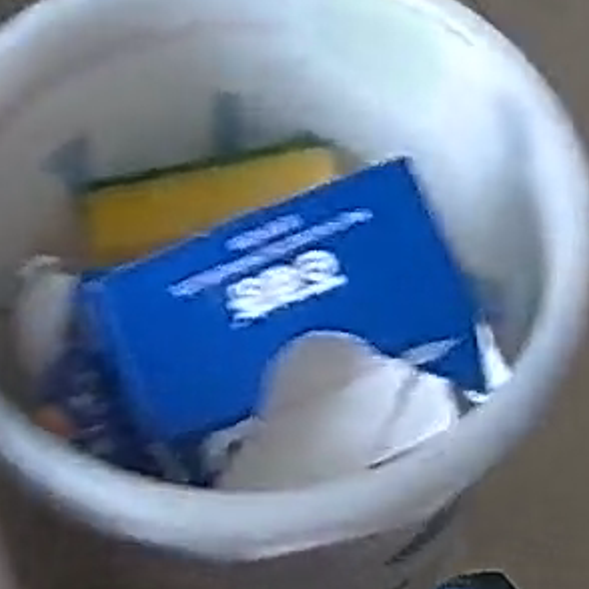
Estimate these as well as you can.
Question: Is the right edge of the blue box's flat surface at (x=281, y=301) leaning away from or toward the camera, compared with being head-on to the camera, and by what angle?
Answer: 0 deg

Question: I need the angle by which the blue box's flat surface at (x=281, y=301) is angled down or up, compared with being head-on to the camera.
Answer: 11 deg up

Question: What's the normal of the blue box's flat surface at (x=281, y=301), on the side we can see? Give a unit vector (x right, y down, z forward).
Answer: x=0.01, y=-0.19, z=-0.98

